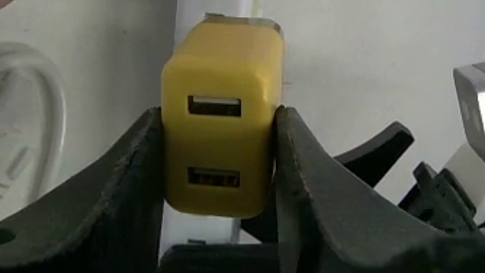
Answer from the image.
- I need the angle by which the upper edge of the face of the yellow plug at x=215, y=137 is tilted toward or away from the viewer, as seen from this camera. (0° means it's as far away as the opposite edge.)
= 21° toward the viewer.
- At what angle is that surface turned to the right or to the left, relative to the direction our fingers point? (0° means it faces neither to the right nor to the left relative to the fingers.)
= 11° to the left.
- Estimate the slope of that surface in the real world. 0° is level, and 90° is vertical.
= 57°.
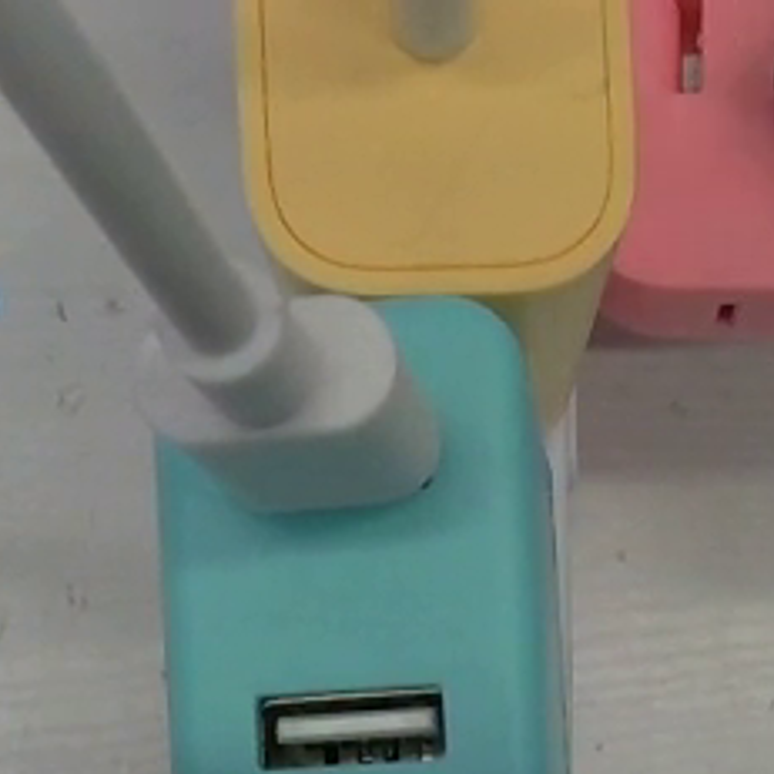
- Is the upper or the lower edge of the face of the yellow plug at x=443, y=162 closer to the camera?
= The lower edge.
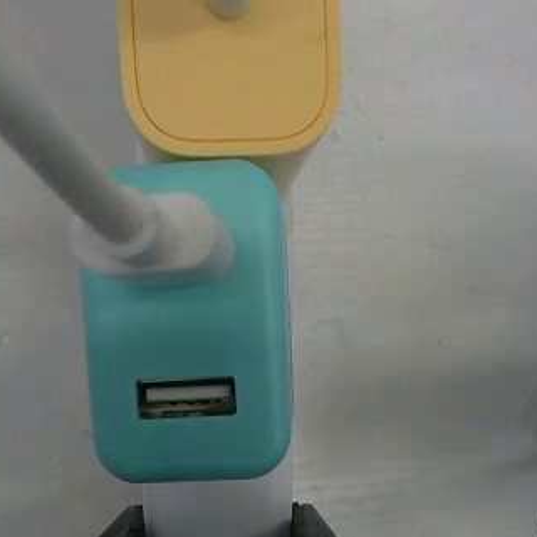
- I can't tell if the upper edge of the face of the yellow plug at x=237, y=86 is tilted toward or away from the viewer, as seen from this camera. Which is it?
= Away from the viewer.
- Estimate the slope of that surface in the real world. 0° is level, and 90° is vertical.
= 15°.
